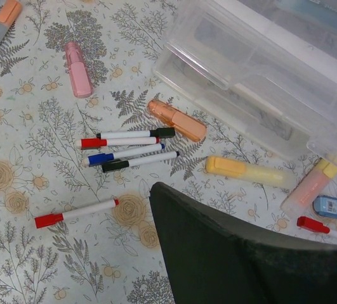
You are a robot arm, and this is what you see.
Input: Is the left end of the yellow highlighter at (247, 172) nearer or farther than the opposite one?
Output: nearer
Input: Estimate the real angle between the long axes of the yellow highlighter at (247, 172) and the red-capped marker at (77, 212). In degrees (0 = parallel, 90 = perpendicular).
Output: 26°
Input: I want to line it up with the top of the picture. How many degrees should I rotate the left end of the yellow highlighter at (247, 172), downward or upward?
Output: turn it downward by 12°
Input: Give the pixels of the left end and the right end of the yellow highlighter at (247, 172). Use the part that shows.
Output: (206, 162) and (296, 182)
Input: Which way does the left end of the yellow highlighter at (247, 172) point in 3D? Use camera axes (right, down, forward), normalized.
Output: [-0.90, -0.21, -0.37]
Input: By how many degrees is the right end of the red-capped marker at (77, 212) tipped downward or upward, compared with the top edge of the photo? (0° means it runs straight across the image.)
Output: upward by 15°
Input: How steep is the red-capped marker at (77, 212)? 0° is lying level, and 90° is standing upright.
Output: 2°
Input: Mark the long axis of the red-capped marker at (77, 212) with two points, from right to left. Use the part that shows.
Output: (118, 202) and (35, 223)
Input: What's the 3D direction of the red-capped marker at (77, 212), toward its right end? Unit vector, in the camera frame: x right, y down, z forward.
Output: [0.86, -0.22, 0.46]
